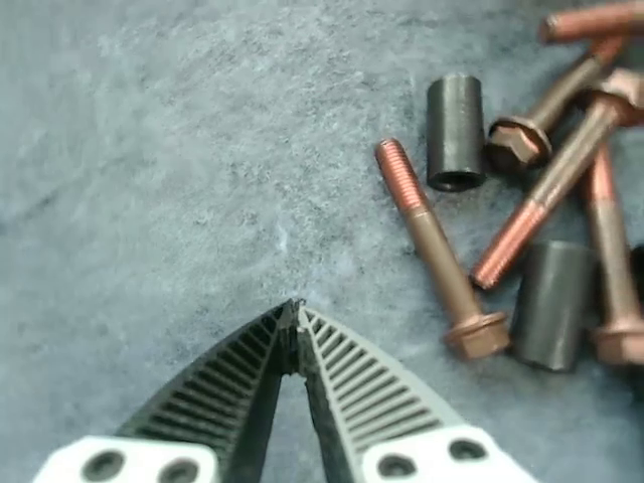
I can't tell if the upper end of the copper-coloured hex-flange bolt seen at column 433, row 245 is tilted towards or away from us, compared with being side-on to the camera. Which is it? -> Away.
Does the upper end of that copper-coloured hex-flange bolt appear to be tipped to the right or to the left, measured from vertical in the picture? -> Left.
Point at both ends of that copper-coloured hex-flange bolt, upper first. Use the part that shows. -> column 383, row 140 and column 486, row 356
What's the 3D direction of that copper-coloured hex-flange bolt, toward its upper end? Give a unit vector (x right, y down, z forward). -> (-0.33, -0.87, 0.36)
